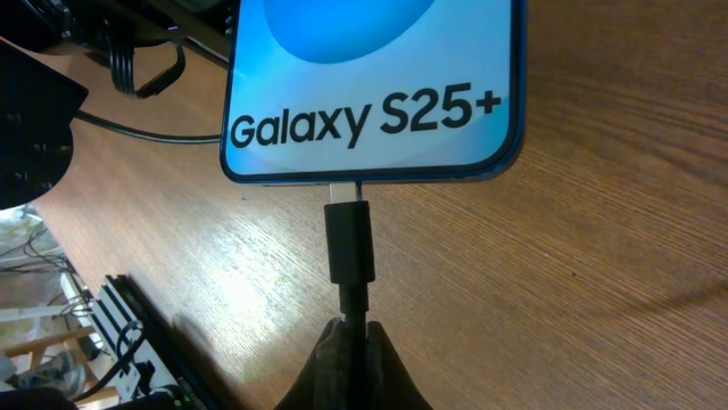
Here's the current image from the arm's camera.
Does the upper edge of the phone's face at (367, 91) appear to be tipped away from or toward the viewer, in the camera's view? away
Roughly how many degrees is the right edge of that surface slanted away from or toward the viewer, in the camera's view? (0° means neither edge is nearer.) toward by 26 degrees
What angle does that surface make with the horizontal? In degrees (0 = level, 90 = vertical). 5 degrees
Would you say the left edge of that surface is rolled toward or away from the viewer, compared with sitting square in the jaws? away
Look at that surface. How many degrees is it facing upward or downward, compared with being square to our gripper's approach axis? up by 31 degrees
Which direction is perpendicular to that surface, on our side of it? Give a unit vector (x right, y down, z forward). x=-0.42, y=-0.11, z=-0.90
